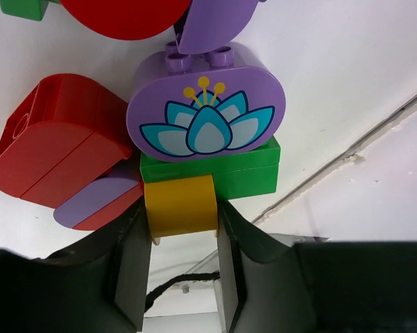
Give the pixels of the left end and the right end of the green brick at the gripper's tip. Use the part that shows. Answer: <141, 175> and <281, 155>
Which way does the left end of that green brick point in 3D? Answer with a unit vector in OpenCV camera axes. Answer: (-0.99, 0.14, -0.04)
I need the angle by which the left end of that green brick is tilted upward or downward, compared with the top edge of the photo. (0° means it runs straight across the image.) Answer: Downward by 8°.
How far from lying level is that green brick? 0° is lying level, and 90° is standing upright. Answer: 2°.
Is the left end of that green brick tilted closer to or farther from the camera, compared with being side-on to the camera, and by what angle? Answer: Closer to the camera by 3°.
